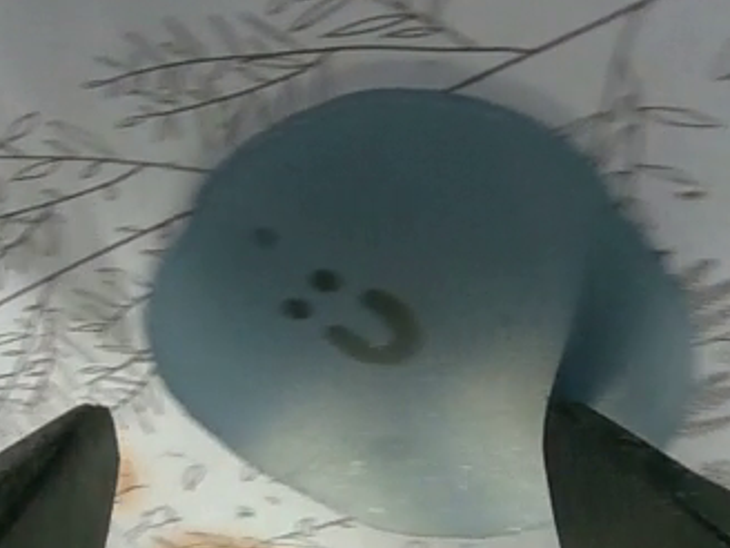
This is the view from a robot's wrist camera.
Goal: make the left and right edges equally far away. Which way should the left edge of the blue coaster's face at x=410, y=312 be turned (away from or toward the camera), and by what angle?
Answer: Turn it toward the camera by 9°
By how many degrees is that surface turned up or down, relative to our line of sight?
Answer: Down by 43°
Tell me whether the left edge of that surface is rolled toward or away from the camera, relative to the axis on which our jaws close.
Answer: Away
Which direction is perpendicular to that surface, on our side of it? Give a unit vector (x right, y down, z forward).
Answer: x=-0.15, y=0.65, z=-0.75
